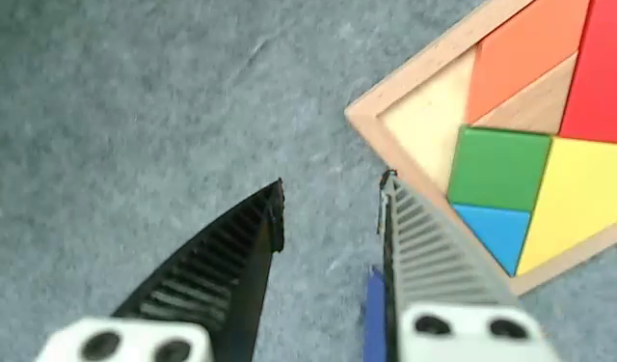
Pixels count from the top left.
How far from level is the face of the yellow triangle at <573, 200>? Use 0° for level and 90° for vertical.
2 degrees
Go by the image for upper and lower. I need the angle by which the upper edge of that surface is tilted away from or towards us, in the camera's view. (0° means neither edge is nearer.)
towards by 30 degrees
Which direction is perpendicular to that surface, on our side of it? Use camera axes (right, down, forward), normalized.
(-0.11, 0.44, -0.89)
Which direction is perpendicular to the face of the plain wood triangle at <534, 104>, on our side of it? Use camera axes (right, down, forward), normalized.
(-0.11, 0.41, -0.91)
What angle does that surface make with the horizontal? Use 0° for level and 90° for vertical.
0 degrees
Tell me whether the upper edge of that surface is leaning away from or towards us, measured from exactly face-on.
towards
